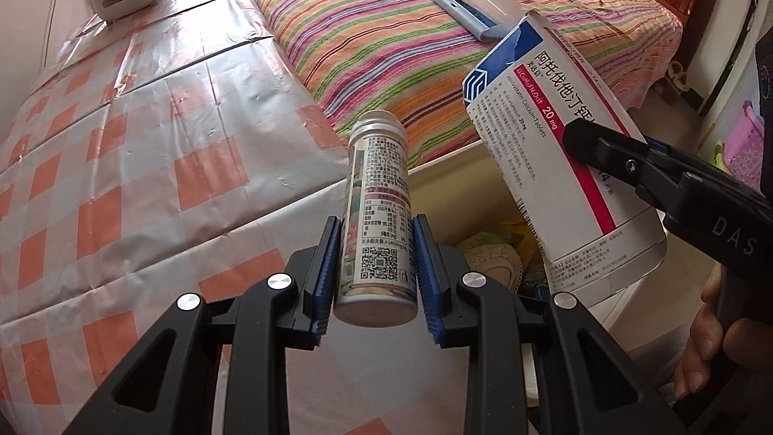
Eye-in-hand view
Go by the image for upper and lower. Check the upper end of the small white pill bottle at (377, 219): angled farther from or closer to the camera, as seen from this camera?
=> Farther.
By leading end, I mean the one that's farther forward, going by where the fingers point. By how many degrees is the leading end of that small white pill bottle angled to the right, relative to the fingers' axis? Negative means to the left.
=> 2
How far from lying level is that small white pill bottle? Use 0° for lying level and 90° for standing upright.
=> 9°.
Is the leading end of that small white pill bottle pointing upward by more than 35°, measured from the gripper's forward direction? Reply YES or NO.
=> NO
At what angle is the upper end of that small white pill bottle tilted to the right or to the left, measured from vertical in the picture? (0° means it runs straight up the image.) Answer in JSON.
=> {"direction": "right", "degrees": 2}
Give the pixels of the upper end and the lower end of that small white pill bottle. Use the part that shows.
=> (381, 110) and (374, 328)
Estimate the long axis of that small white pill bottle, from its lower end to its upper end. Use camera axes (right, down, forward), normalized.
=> (0.00, -0.78, 0.62)
